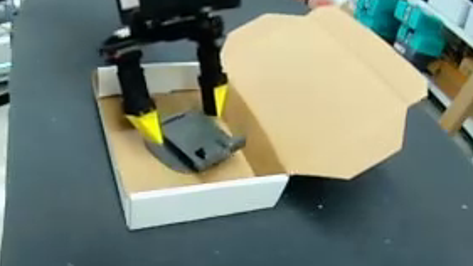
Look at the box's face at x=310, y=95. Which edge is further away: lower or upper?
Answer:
the upper edge
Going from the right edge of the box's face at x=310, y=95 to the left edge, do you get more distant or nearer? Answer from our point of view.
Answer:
more distant
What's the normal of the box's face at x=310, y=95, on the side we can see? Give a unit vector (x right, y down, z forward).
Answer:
[-0.30, -0.58, -0.76]
